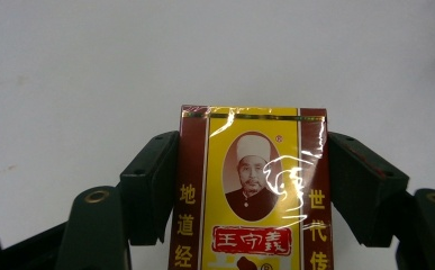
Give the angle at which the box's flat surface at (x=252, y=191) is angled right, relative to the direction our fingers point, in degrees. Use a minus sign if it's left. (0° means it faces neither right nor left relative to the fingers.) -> -2
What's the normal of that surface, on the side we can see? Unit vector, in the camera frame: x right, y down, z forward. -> (-0.07, -0.24, -0.97)
